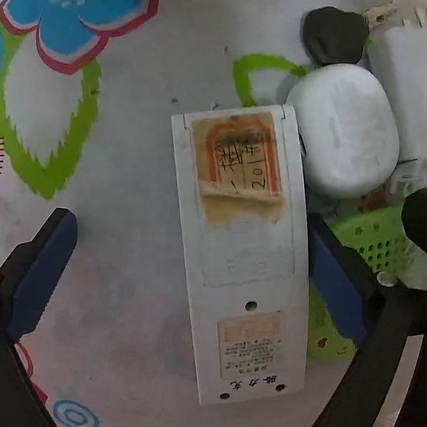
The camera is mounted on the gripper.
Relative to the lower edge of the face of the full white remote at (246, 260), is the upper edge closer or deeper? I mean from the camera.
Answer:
closer
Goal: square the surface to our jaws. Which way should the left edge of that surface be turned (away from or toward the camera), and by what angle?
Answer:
turn it 3 degrees toward the camera
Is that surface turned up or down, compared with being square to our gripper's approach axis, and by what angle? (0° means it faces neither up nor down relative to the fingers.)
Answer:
24 degrees up
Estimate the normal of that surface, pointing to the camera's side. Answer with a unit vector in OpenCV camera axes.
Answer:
[0.06, 0.13, -0.99]
